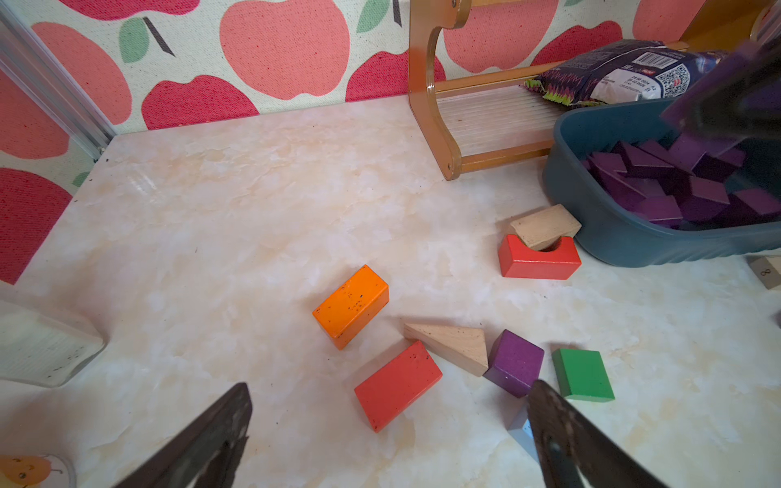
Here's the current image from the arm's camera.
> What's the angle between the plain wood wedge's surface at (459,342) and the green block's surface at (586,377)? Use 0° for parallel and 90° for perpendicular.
4°.
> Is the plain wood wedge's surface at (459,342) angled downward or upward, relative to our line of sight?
Up.
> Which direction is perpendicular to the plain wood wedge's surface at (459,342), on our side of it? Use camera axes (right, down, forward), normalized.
(-0.09, -0.52, -0.85)
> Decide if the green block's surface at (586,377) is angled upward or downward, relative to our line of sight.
Up.
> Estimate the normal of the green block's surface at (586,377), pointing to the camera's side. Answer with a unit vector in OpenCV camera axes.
(-0.07, -0.57, -0.82)
